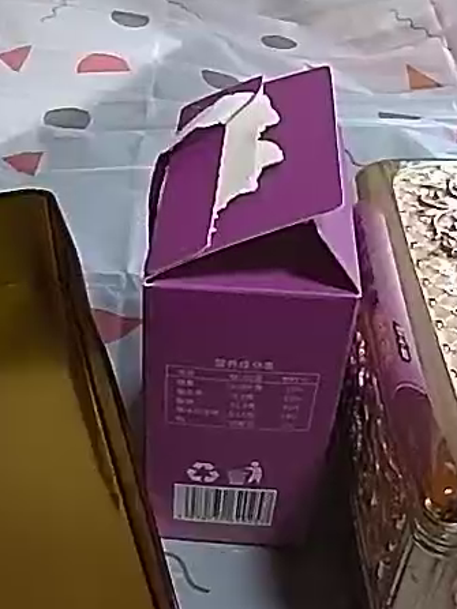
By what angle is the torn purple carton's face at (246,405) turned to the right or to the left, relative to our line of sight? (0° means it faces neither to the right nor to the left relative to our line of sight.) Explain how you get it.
Normal (right, down, forward): [0.00, 0.62, -0.78]
Result: 1 degree right.
